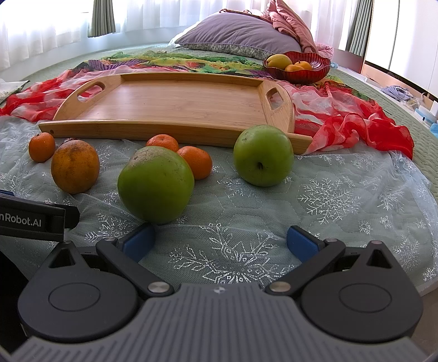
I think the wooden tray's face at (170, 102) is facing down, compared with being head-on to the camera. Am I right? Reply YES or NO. NO
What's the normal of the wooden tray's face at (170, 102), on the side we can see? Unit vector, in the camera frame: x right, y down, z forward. [0.07, -0.74, -0.67]
